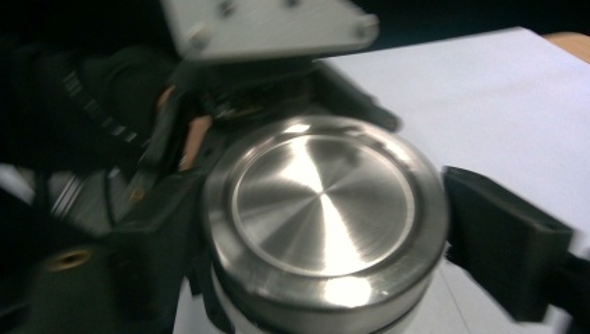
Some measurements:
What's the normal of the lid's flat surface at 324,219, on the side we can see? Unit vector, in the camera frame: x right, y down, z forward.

[0.00, -0.63, -0.78]

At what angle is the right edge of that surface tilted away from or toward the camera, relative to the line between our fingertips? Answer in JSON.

{"direction": "none", "degrees": 0}

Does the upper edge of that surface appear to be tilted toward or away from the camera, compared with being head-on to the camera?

away

